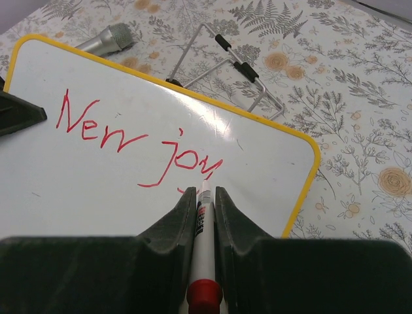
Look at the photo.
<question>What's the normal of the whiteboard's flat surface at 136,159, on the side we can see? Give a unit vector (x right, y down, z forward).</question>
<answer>[-0.13, 0.07, -0.99]</answer>
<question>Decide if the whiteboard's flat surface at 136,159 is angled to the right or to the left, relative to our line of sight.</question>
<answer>Left</answer>
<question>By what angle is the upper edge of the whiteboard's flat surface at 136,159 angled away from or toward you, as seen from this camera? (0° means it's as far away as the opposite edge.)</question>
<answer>5 degrees toward</answer>
